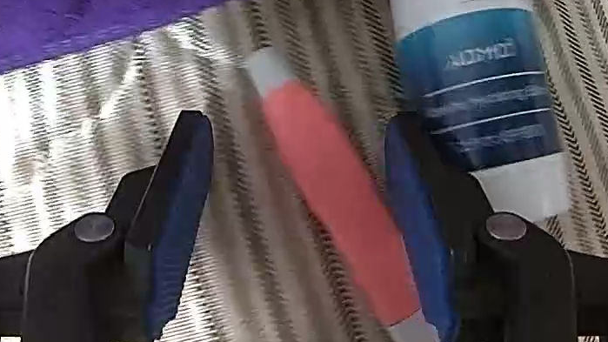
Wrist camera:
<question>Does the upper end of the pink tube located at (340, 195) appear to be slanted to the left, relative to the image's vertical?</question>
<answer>yes</answer>
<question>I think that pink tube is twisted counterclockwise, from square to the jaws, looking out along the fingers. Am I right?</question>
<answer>yes</answer>
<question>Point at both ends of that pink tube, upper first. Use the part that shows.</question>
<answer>(262, 48) and (420, 337)</answer>
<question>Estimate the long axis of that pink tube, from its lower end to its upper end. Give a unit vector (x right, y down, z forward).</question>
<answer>x=-0.46, y=-0.89, z=0.04</answer>
